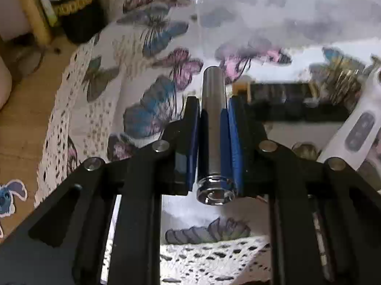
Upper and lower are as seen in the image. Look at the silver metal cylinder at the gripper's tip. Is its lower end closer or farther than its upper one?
Closer.
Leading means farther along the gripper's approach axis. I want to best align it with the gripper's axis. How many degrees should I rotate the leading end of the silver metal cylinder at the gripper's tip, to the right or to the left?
0°.
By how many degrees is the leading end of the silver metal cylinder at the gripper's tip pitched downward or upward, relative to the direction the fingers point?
8° upward.
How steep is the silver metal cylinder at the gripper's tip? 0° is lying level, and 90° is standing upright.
17°.
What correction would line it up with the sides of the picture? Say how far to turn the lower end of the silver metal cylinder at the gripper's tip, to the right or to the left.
Turn it 1° to the left.
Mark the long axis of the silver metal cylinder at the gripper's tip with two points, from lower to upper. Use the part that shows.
(215, 205) and (212, 66)
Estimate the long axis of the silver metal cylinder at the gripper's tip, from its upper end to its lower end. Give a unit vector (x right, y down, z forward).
[-0.07, 0.74, -0.66]
